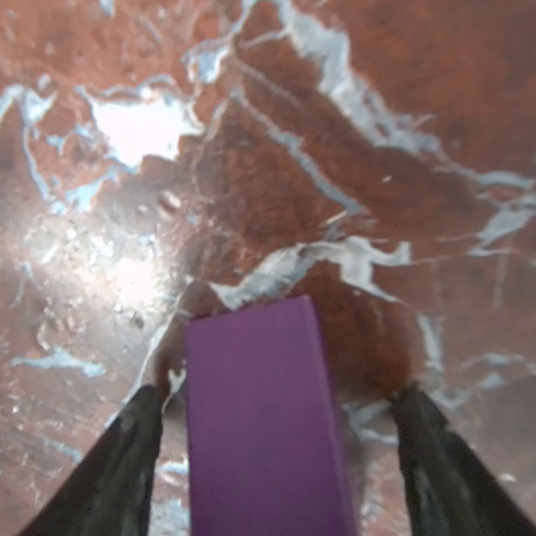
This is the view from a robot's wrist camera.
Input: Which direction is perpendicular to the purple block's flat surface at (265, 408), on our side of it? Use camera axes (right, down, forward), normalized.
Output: (-0.21, -0.44, -0.88)
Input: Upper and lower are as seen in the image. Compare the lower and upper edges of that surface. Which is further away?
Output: the upper edge
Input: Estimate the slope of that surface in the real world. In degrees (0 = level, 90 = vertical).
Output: 53 deg
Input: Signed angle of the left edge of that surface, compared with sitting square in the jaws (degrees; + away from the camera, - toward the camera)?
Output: 12
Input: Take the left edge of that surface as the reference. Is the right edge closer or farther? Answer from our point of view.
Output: closer
